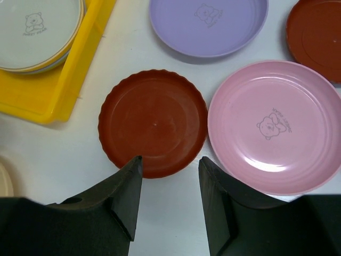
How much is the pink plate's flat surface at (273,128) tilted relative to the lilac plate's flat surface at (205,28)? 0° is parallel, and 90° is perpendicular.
0 degrees
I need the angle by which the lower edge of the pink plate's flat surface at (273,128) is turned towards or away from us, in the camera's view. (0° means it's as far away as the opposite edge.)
towards by 14 degrees
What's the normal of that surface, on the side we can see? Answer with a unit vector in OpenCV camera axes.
[-0.11, -0.23, -0.97]
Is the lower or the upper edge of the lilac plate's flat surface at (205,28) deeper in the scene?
upper
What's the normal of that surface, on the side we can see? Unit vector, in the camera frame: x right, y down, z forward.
[-0.10, -0.22, -0.97]
